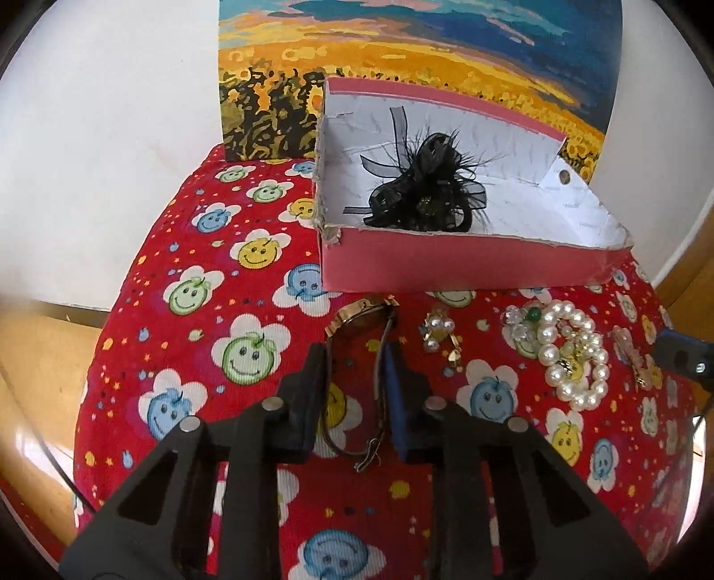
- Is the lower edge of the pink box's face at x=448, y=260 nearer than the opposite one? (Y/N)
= N
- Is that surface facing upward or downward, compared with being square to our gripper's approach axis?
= Down.
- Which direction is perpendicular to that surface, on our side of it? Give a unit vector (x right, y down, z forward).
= [0.07, 0.83, -0.55]
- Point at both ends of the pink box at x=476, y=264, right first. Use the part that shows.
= x=625, y=272 and x=322, y=262
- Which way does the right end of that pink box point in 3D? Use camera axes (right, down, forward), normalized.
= [0.99, 0.00, 0.12]
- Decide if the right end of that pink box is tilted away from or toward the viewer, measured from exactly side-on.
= Away.
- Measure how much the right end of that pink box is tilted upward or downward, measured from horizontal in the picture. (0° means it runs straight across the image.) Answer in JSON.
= {"direction": "down", "degrees": 2}
